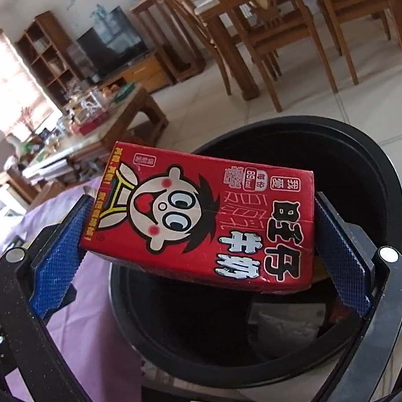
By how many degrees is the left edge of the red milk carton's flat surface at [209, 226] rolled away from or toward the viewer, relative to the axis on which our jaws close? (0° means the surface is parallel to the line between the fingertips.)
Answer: 0°
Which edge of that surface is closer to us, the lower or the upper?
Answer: Lower
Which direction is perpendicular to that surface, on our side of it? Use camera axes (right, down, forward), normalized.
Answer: (0.02, -0.33, -0.95)
